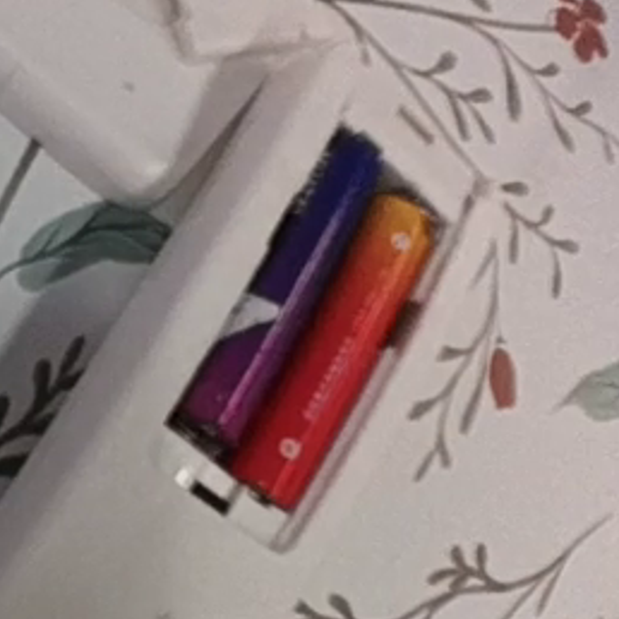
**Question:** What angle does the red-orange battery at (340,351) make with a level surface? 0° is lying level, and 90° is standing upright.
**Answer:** 0°

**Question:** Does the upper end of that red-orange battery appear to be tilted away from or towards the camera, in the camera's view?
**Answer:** away from the camera

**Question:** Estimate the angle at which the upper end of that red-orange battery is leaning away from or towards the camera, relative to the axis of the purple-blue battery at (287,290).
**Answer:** 1° towards the camera

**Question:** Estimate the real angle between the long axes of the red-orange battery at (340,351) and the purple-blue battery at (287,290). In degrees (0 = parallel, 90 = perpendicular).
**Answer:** 2°

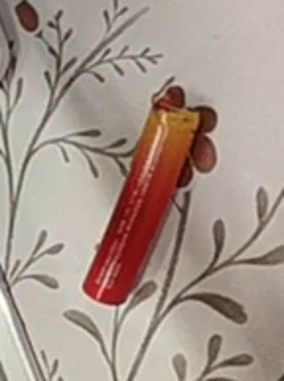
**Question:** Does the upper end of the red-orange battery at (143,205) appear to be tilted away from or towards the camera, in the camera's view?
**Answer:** towards the camera

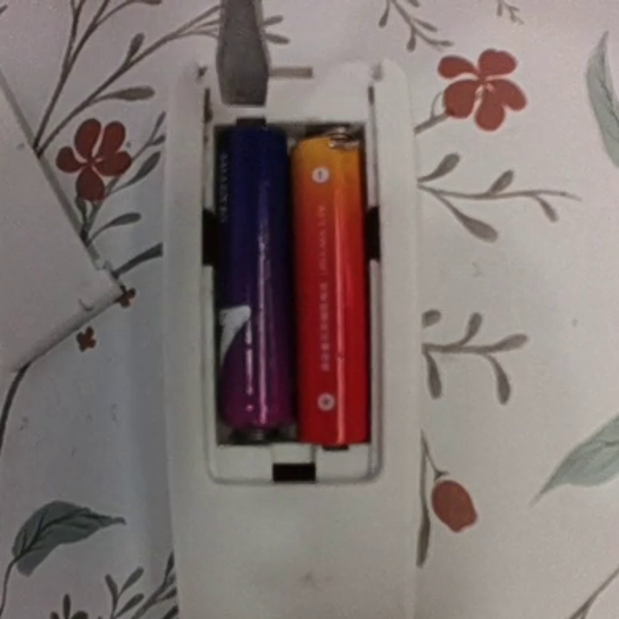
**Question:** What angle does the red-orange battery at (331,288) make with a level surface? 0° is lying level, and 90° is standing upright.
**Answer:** 0°

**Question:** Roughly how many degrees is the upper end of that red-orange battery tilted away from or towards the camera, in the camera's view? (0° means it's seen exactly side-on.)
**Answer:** 6° away from the camera

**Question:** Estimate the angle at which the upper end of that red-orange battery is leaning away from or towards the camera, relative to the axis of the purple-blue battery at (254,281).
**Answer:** 1° towards the camera

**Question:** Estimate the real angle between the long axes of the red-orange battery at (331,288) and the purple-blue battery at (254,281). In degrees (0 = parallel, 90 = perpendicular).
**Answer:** 2°

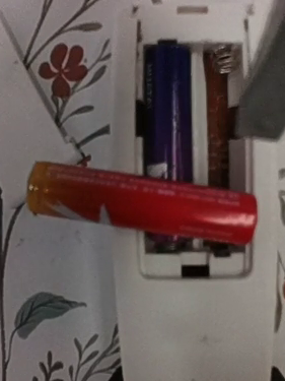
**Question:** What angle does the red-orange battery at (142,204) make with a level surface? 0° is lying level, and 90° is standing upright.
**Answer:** 6°

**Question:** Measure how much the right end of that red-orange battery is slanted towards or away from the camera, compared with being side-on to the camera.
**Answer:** 4° towards the camera

